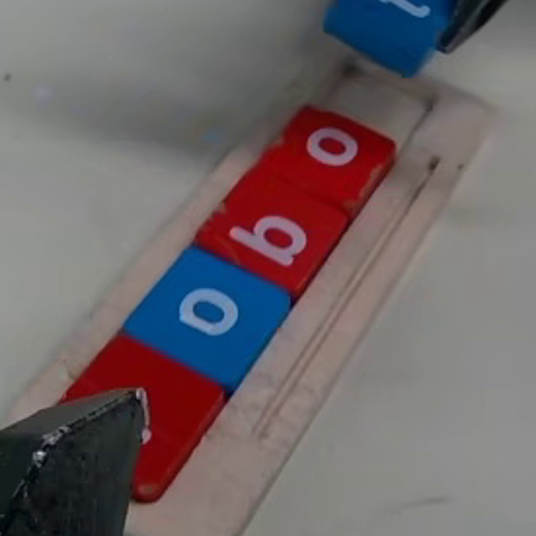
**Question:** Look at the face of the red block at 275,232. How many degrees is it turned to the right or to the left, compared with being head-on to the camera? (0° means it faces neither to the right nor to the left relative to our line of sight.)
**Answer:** Right by 8 degrees

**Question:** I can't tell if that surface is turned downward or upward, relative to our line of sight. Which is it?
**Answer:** Up

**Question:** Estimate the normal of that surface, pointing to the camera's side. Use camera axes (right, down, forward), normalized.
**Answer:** x=0.10, y=-0.59, z=-0.80

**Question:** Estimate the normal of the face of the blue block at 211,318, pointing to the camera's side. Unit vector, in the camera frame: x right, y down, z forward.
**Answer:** x=0.06, y=-0.59, z=-0.81

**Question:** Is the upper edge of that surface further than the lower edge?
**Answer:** Yes

